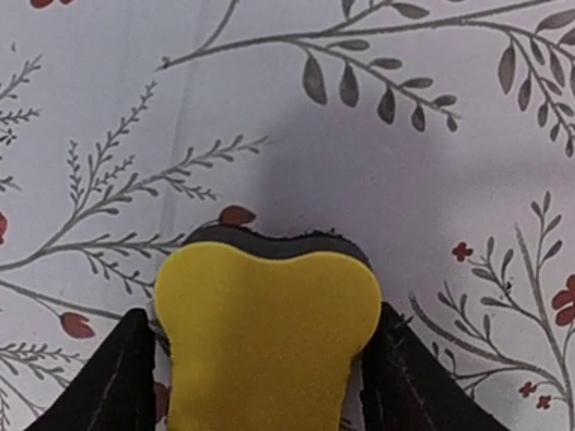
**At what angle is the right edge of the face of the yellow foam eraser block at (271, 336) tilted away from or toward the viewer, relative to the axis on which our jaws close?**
2° toward the viewer

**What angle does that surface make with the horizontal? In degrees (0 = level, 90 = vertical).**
6°

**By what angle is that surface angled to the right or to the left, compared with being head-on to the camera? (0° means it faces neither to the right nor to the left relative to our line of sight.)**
0°

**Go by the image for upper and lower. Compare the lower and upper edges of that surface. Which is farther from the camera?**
the lower edge

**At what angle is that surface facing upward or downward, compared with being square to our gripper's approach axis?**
29° upward

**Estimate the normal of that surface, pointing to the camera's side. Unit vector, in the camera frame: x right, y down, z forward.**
(0.03, 0.22, -0.97)

